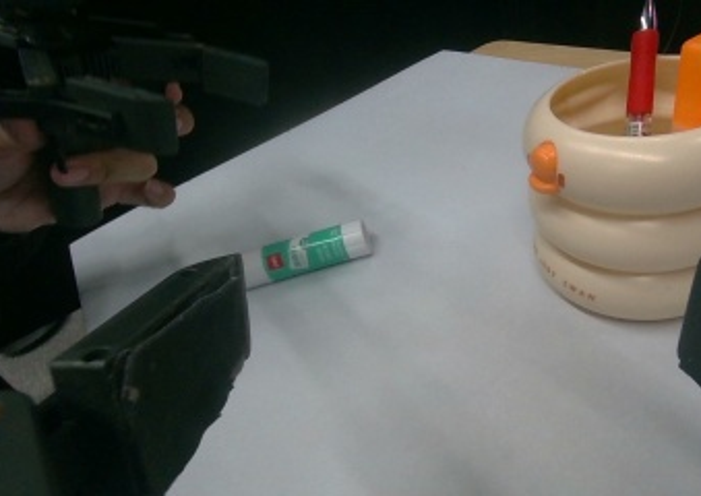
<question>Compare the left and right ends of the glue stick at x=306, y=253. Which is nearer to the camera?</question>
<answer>right</answer>
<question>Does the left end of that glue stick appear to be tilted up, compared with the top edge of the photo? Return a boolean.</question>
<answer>false</answer>
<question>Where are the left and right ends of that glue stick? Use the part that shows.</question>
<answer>x=241, y=271 and x=367, y=236</answer>
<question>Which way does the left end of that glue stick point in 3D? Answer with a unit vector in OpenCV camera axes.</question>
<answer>x=-0.95, y=0.27, z=0.16</answer>
